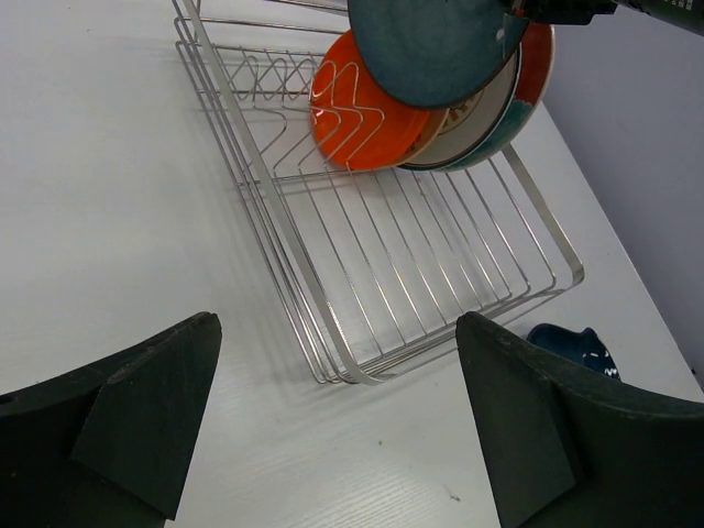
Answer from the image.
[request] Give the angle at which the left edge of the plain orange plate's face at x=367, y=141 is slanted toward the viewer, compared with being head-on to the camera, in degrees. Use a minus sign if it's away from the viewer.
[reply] -31
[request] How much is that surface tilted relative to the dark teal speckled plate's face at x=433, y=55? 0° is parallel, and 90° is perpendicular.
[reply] 11 degrees
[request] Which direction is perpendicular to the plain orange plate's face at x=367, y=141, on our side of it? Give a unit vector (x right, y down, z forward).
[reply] (-0.54, 0.17, -0.83)
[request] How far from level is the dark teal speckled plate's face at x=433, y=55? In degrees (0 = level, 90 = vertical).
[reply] 82 degrees
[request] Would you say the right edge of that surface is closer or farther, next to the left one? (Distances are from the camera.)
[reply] closer
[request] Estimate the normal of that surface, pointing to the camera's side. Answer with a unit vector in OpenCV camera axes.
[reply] (-0.65, 0.27, -0.71)
